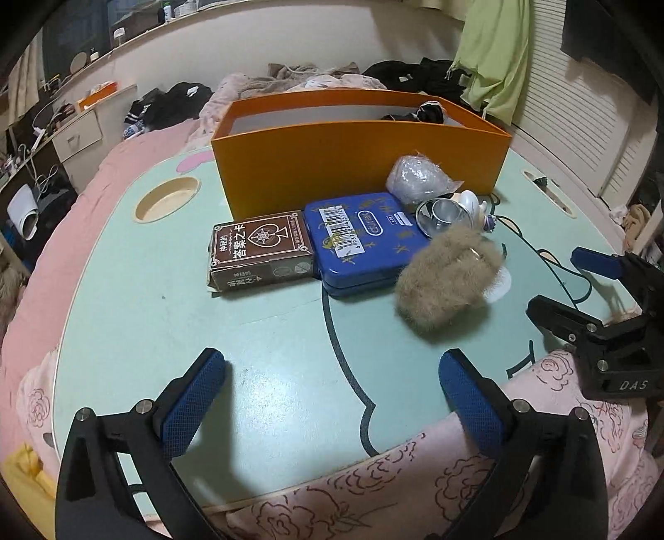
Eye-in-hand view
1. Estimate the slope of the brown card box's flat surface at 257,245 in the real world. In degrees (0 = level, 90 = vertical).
3°
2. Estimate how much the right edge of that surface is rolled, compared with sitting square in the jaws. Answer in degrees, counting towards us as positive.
-2
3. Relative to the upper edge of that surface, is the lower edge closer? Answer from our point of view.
yes
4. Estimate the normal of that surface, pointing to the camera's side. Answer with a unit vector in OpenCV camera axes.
(0.06, -0.64, -0.77)
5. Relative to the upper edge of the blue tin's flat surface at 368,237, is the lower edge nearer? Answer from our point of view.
yes
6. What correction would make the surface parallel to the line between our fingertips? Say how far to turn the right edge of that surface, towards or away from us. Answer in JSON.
{"turn": "away", "degrees": 1}
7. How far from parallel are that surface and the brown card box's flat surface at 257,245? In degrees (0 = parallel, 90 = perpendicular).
4°
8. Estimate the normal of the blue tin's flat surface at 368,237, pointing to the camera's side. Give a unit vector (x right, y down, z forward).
(0.00, -0.61, -0.79)
